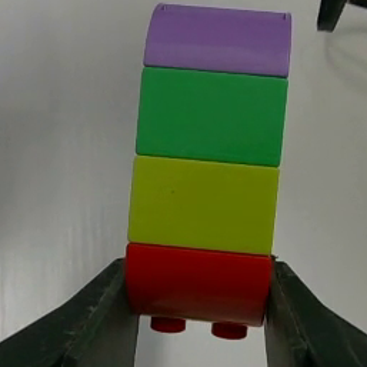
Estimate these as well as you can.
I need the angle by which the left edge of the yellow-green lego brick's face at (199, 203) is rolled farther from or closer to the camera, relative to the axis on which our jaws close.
3 degrees farther from the camera
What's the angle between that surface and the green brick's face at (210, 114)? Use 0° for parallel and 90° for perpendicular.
2 degrees
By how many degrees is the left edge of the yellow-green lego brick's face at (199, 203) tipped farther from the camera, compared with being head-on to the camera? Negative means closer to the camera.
6
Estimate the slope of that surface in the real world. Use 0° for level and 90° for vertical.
32 degrees
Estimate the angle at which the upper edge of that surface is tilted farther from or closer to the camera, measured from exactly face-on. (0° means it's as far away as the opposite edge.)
2 degrees closer to the camera
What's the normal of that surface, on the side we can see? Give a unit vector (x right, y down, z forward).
(-0.13, 0.00, -0.99)
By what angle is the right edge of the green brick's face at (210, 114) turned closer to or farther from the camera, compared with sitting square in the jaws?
3 degrees closer to the camera
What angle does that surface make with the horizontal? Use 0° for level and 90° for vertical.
31 degrees
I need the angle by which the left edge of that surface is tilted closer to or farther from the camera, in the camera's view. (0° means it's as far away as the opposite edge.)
5 degrees farther from the camera
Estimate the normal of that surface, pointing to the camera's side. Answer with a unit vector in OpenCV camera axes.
(-0.13, -0.04, -0.99)
